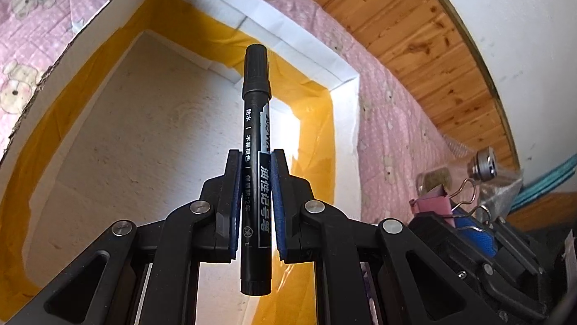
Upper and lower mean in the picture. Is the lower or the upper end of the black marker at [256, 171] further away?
upper

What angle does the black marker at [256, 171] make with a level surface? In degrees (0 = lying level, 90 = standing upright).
1 deg

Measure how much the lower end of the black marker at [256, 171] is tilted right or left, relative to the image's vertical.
1 deg right

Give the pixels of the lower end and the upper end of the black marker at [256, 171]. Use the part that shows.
[257, 296] and [255, 43]

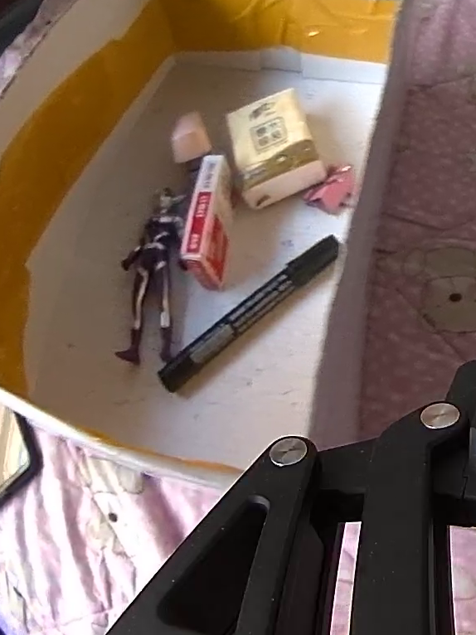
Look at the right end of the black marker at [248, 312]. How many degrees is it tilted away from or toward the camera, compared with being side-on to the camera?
3 deg away

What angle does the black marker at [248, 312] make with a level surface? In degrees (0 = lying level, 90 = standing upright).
1 deg

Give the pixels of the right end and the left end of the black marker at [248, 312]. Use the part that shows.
[338, 242] and [162, 385]

